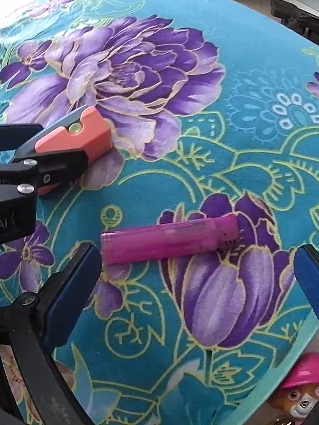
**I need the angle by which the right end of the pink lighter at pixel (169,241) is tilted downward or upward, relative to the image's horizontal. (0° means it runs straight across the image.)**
upward by 9°

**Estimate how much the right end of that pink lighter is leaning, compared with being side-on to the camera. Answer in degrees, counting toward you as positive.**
2

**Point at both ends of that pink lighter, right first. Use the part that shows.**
(238,229) and (100,251)

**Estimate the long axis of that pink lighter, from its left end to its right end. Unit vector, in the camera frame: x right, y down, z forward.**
(0.99, -0.16, -0.05)

